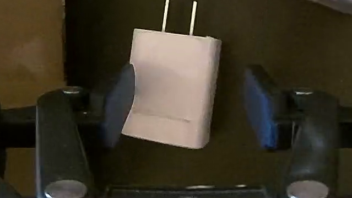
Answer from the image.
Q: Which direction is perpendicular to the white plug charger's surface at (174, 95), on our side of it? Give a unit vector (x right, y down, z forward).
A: [-0.24, 0.16, -0.96]
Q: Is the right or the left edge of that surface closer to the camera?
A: Right.
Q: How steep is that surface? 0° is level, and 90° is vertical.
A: 4°.
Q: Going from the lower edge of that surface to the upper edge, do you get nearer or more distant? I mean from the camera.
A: Nearer.
